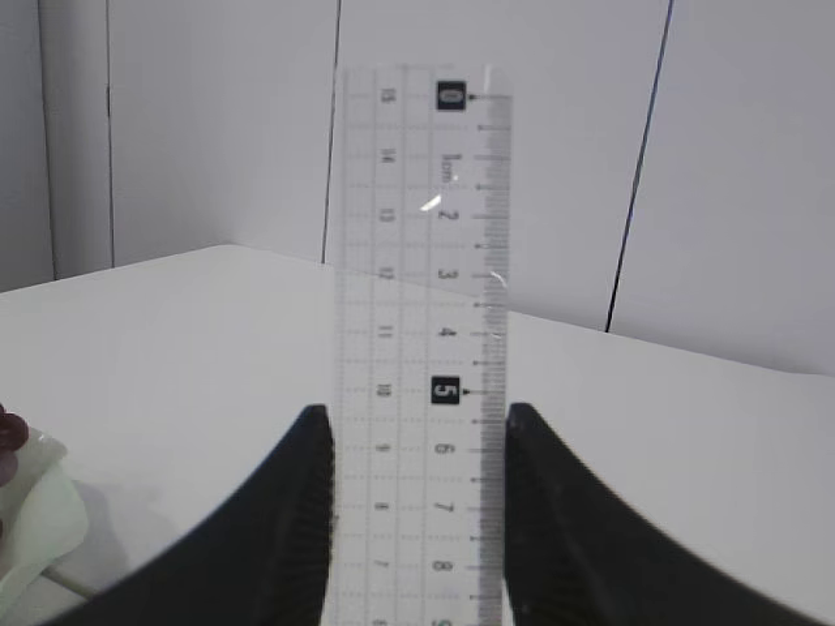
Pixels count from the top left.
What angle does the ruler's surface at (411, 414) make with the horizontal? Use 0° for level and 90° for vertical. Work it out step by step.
Normal (right, down, forward): (-0.07, 0.06, -1.00)
Up: (0.10, -0.95, -0.31)
Result: 76 deg
